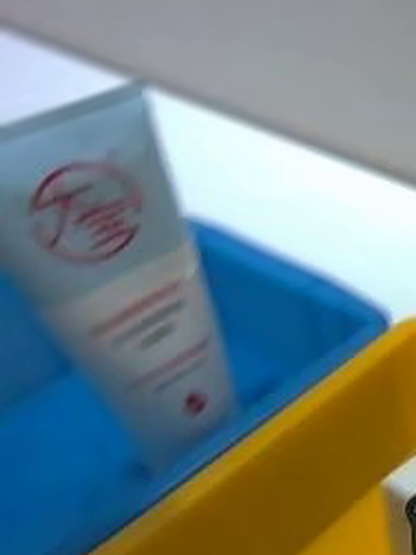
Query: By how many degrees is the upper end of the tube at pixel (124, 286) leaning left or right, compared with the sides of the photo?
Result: 25° left
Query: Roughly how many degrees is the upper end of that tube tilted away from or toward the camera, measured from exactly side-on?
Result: 29° toward the camera
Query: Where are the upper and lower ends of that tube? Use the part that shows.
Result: (37, 98) and (201, 452)
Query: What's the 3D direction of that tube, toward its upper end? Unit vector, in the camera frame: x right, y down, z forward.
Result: (-0.26, -0.84, -0.47)
